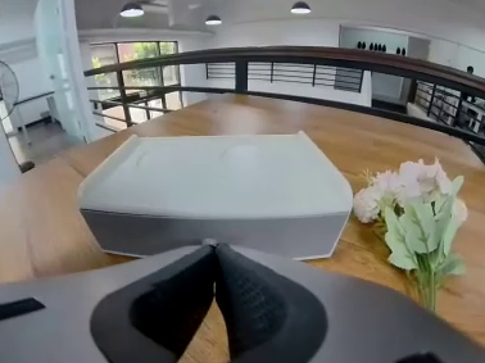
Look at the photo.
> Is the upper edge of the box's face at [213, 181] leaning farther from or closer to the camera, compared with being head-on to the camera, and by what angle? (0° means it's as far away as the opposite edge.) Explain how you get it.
Normal (right, down, forward): (0.03, -0.77, -0.64)
Result: 50 degrees farther
